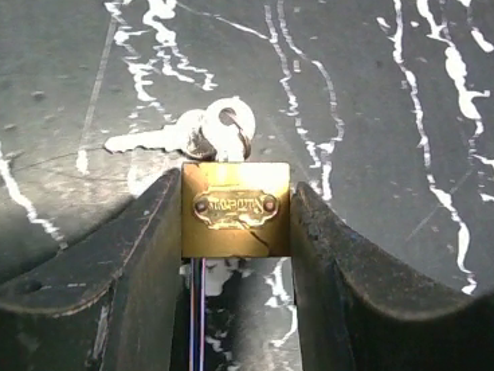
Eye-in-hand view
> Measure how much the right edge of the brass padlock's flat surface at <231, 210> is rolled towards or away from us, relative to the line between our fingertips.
1° towards us
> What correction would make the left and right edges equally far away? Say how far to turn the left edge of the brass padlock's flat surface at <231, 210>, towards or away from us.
turn it 3° towards us
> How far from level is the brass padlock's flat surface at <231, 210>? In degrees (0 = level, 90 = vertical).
26°
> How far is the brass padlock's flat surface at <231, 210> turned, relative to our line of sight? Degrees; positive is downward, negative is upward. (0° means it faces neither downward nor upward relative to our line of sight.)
9
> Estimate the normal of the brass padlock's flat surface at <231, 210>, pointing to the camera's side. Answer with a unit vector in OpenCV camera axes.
(-0.02, 0.11, -0.99)
